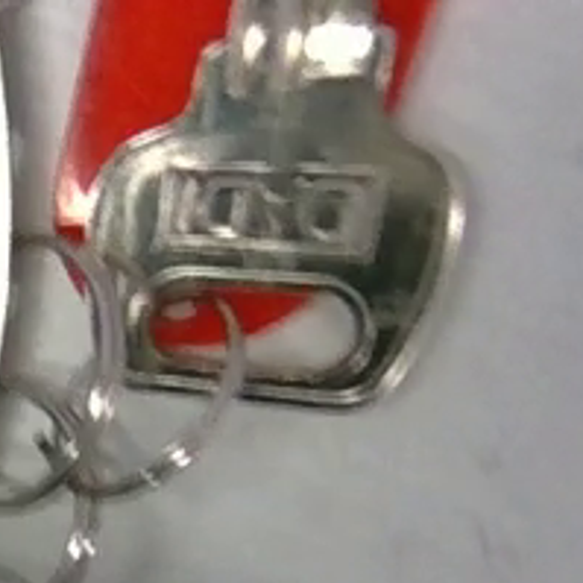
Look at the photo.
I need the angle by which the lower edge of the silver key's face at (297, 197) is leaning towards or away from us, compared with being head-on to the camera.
Away by 7 degrees.
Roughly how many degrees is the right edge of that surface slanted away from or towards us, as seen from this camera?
Towards by 8 degrees.
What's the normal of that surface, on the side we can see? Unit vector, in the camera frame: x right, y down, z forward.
x=-0.14, y=0.19, z=-0.97
